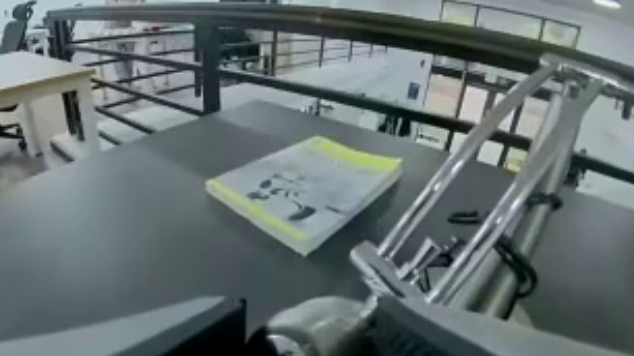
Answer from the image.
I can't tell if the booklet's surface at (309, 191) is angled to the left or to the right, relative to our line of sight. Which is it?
Right.
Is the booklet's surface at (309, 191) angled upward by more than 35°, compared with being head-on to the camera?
Yep.
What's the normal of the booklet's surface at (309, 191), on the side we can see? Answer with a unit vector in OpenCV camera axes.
(0.12, -0.83, -0.54)
